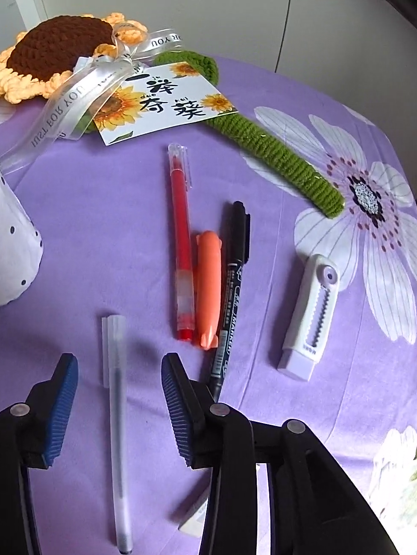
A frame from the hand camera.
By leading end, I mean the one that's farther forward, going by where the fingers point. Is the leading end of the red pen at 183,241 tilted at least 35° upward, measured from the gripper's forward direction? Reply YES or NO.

YES

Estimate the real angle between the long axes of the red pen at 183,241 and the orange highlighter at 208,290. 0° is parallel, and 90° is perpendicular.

5°

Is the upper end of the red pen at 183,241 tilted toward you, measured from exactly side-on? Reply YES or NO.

NO

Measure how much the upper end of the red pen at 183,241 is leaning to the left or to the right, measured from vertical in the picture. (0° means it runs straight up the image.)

left by 3°

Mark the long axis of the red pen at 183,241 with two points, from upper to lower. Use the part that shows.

174,143 and 185,341

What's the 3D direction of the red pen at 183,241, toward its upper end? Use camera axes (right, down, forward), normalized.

(-0.06, -0.93, 0.35)

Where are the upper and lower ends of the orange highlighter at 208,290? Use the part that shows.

208,231 and 205,349

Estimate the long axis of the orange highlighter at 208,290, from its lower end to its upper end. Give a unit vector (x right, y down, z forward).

(0.02, -0.94, 0.34)

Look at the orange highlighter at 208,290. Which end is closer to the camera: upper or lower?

lower

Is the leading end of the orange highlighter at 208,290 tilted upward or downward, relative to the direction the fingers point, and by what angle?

up by 60°

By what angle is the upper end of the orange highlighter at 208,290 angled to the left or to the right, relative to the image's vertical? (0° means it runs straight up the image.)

right by 2°

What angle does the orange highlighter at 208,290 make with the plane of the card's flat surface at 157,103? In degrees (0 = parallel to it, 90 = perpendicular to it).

6°

